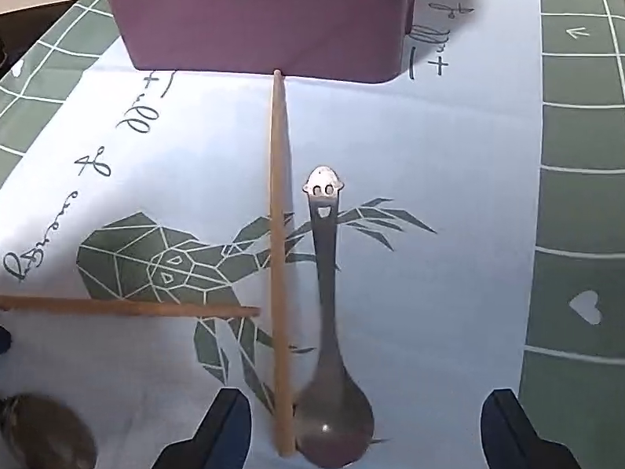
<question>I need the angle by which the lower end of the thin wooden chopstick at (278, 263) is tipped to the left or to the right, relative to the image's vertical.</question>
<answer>1° right</answer>
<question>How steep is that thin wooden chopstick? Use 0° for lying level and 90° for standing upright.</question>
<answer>0°</answer>
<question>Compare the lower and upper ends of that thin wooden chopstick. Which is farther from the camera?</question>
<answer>Upper</answer>
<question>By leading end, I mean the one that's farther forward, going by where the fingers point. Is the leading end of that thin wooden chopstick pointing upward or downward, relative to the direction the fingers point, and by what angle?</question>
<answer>45° up</answer>
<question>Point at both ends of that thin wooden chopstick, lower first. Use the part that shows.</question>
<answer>(286, 456) and (279, 70)</answer>
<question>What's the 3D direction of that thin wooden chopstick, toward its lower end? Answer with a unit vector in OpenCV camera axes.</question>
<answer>[0.05, 0.82, -0.57]</answer>
